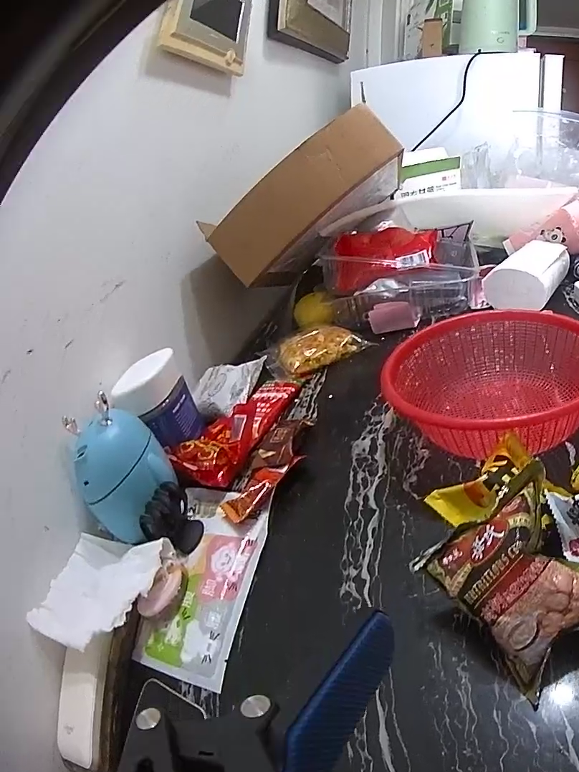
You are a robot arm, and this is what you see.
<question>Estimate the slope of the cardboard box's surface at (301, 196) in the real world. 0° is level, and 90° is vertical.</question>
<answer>76 deg.</answer>
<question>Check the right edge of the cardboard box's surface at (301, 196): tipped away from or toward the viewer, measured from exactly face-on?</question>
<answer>Toward.</answer>
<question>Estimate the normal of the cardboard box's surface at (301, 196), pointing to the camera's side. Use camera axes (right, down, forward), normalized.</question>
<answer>(-0.15, 0.27, -0.95)</answer>
